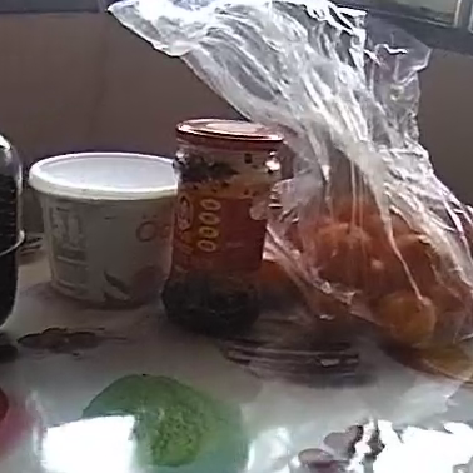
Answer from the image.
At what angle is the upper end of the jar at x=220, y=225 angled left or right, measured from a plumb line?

1 degree right

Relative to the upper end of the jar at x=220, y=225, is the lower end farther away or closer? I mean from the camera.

Farther away

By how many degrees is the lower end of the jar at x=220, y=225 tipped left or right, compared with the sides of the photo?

6 degrees left

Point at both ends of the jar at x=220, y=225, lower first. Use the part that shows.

x=208, y=333 and x=232, y=118

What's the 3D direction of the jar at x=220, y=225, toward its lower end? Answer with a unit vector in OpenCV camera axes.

[-0.11, 0.94, 0.31]

